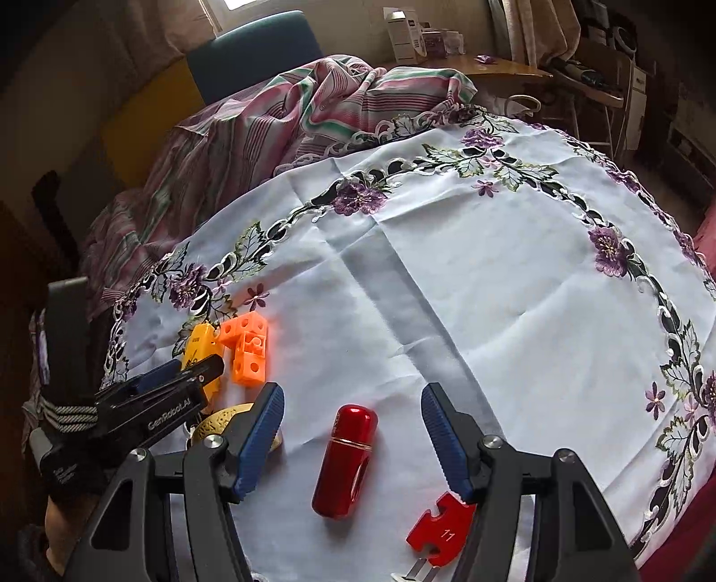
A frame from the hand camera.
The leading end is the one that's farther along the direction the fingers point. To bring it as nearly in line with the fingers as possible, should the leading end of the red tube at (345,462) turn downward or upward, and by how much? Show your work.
Ends: upper (359,405); lower (330,518)
Axis, lower to upper (right, down, forward): x=0.23, y=-0.84, z=0.49
Fingers: x=-0.02, y=-0.18, z=0.98
Result: Turn it 50 deg down

